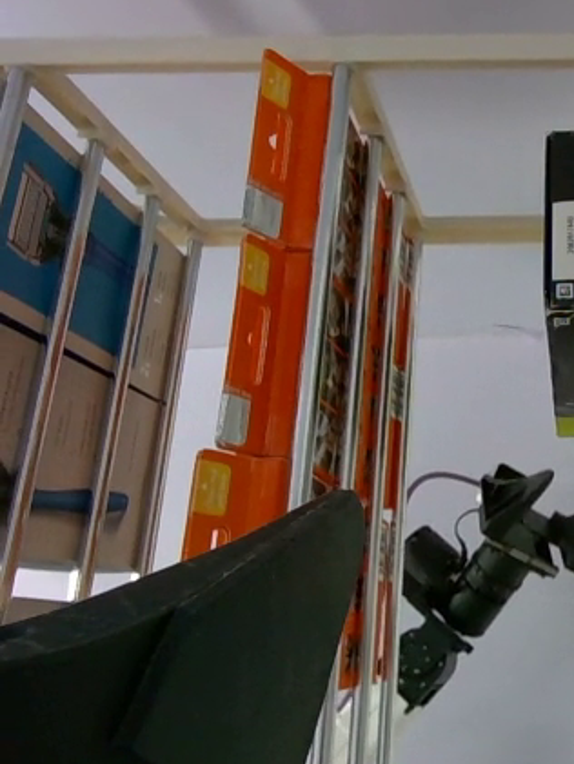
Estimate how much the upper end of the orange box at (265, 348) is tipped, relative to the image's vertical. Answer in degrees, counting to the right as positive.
7
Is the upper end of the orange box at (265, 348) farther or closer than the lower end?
farther
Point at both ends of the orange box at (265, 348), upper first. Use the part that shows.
(278, 241) and (251, 454)
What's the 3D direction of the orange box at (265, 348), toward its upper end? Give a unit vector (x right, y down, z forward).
[0.11, -0.95, 0.30]
